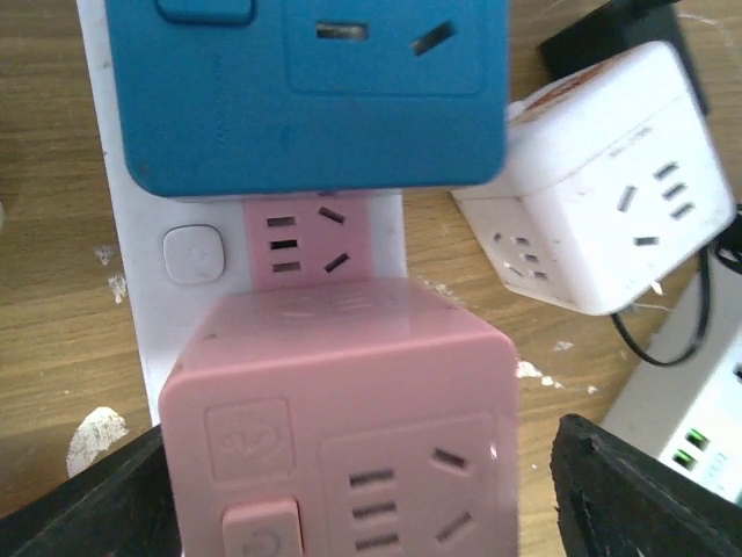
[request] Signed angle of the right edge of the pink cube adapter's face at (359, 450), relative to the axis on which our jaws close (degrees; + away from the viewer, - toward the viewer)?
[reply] 12
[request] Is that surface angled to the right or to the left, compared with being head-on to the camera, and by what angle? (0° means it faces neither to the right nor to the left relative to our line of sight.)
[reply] 12 deg to the right
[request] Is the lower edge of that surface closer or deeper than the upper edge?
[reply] Deeper
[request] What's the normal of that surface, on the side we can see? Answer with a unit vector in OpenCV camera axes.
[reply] (0.21, 0.13, -0.97)
